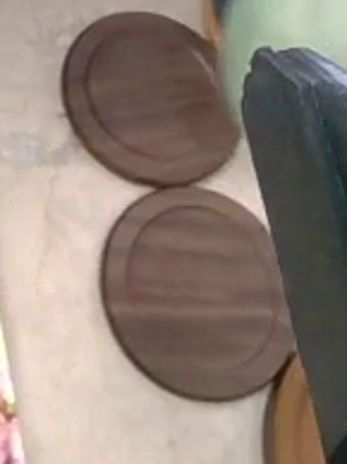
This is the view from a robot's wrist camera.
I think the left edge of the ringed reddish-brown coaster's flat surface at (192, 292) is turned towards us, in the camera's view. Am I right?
yes
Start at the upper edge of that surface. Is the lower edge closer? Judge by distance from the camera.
yes
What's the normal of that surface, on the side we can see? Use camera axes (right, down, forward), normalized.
[0.37, -0.33, -0.87]
